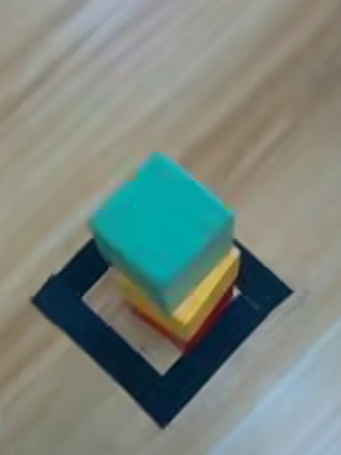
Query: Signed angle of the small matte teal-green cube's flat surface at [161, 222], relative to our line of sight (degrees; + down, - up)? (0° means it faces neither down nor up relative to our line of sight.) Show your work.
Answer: Normal (right, down, forward): x=-0.07, y=-0.36, z=-0.93
Result: -22
